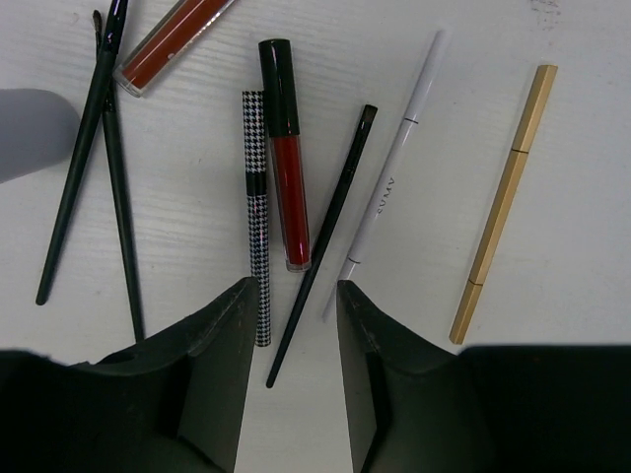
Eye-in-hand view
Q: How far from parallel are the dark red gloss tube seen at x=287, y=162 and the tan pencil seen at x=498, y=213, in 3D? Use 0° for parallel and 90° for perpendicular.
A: 15°
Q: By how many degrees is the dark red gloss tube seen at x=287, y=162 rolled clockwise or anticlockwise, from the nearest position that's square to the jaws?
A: anticlockwise by 6°
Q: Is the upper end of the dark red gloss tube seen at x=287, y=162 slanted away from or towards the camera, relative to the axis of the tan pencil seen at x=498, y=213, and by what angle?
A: towards by 2°
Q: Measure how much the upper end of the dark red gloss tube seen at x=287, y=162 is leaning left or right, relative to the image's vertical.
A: left by 7°
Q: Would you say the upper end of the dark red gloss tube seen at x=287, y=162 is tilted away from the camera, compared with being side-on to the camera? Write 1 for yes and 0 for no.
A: 0
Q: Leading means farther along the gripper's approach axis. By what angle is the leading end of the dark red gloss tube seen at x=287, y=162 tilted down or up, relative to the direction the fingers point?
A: up by 63°
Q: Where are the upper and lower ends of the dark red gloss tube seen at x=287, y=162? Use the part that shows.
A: x=273, y=39 and x=299, y=271
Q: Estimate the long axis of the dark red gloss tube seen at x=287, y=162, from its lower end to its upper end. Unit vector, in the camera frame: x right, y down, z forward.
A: [-0.09, -0.92, -0.38]
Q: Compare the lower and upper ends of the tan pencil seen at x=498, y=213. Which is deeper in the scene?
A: lower
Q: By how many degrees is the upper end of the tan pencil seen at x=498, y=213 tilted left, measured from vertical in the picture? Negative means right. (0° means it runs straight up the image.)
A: -19
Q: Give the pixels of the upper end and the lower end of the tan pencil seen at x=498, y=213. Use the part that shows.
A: x=548, y=65 and x=454, y=343
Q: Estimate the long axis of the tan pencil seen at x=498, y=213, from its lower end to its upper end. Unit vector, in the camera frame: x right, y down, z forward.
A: [0.17, -0.93, -0.32]
